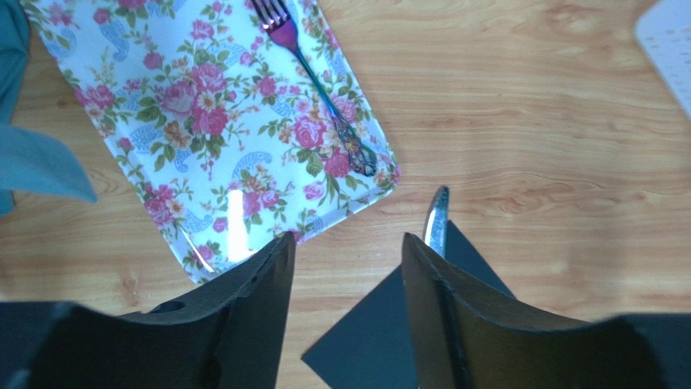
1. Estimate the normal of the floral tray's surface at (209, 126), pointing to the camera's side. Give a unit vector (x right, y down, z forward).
x=0.10, y=0.06, z=-0.99
